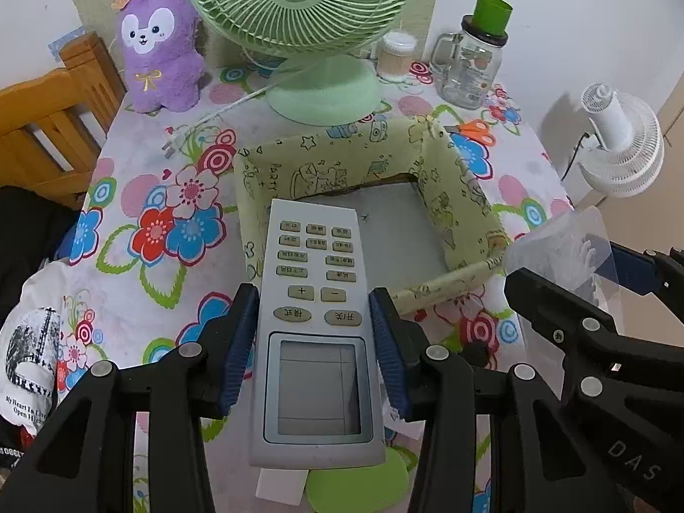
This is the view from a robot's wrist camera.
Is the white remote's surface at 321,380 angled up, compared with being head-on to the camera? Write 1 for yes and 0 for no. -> 1
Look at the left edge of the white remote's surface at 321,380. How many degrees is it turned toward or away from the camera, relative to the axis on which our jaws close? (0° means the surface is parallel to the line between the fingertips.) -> toward the camera by 9 degrees
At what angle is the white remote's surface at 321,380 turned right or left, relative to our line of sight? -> right by 12 degrees
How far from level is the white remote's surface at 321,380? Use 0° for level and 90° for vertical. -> 15 degrees
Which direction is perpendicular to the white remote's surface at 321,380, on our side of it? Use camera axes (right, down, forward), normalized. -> [0.25, -0.54, -0.80]
